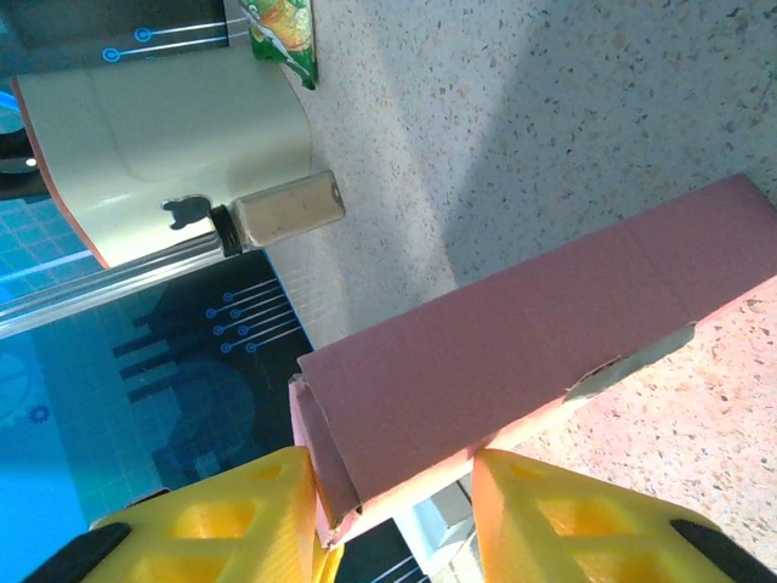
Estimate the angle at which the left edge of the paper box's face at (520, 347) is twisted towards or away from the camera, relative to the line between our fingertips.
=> towards the camera by 8 deg
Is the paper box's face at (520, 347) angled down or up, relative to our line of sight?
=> up
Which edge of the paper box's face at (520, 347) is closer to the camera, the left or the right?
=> the left edge
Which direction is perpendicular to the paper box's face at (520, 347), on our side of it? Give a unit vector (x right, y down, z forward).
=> [0.11, -0.50, -0.86]
